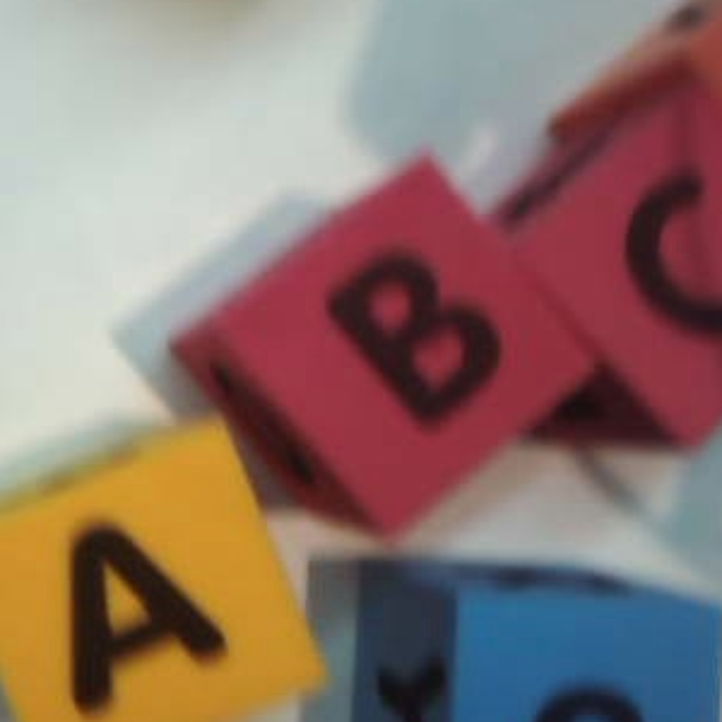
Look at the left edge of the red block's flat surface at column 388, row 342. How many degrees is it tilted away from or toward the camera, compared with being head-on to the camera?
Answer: Toward by 21 deg
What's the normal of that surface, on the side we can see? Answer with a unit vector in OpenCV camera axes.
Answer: x=0.33, y=-0.10, z=-0.94
